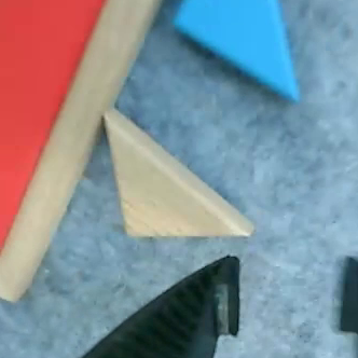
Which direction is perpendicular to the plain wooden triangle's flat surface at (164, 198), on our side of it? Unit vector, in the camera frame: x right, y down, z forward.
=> x=-0.19, y=0.39, z=-0.90
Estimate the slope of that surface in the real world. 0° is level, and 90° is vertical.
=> 1 deg
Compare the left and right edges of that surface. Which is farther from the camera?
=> The left edge
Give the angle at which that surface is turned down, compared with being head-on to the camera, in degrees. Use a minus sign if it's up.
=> 26
